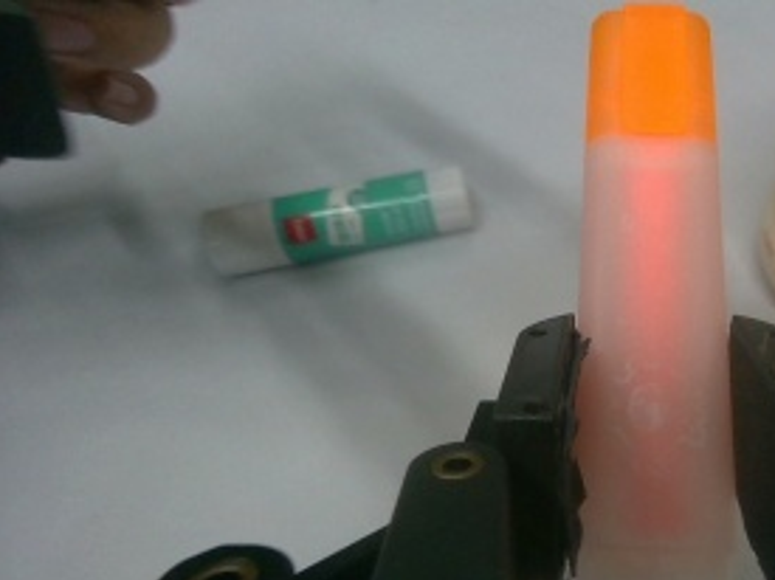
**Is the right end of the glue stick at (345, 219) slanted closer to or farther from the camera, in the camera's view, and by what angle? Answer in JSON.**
{"direction": "closer", "degrees": 11}

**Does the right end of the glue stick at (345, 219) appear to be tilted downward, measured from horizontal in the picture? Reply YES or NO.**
NO

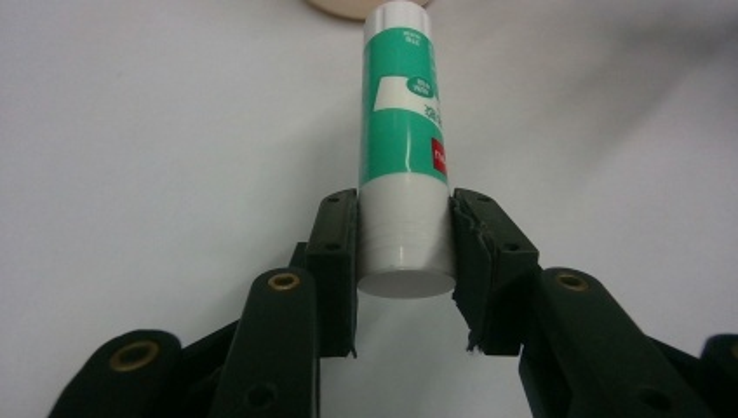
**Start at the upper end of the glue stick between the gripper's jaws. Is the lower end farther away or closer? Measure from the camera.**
Closer.

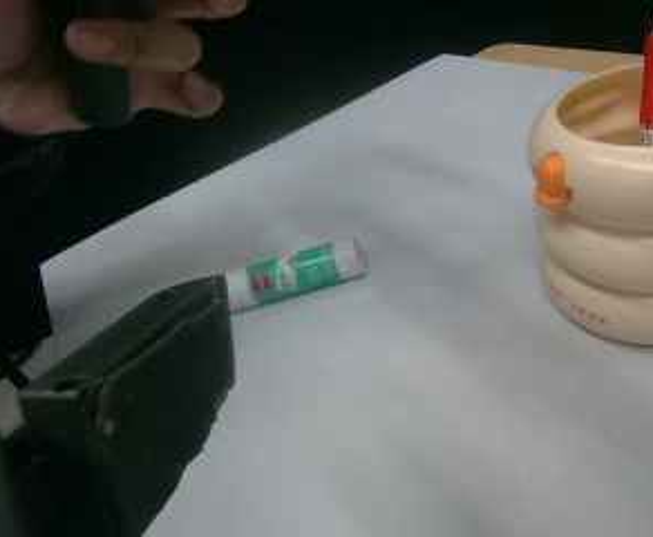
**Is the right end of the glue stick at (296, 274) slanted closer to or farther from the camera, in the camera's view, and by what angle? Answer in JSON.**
{"direction": "closer", "degrees": 15}

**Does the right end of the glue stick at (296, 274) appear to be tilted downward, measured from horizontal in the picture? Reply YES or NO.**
NO

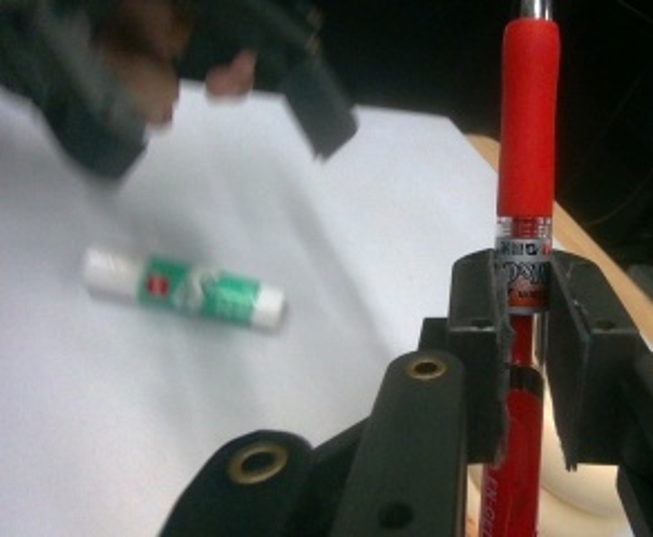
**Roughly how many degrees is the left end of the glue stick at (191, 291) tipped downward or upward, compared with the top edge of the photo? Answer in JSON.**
{"direction": "up", "degrees": 12}

